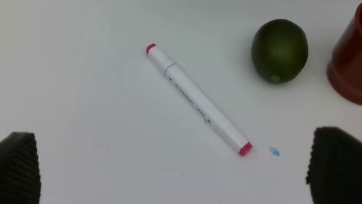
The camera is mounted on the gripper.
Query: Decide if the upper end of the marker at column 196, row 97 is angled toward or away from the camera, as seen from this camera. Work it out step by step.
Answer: Ends: upper column 148, row 45; lower column 247, row 153
Axis, lower to upper (right, down, forward): (-0.64, -0.71, 0.31)
Result: Away from the camera
